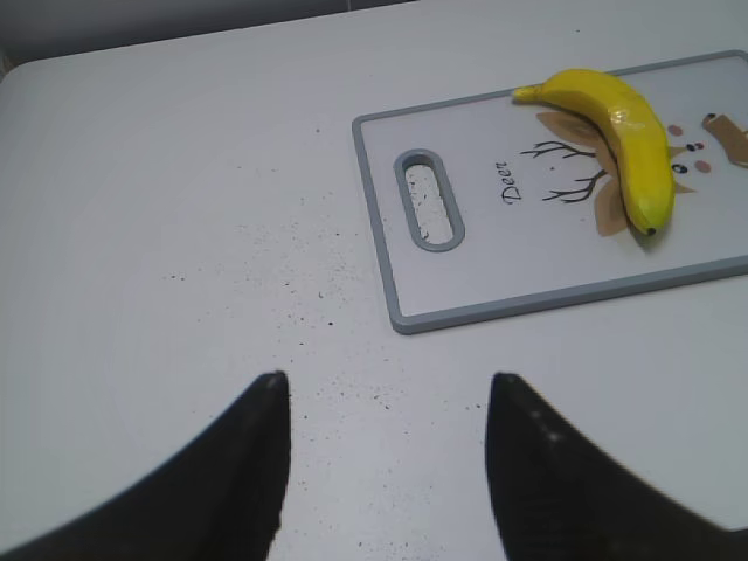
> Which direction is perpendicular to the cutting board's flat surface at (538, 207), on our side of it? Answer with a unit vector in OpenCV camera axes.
(-0.12, -0.56, -0.82)
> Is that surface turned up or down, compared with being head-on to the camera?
Up.
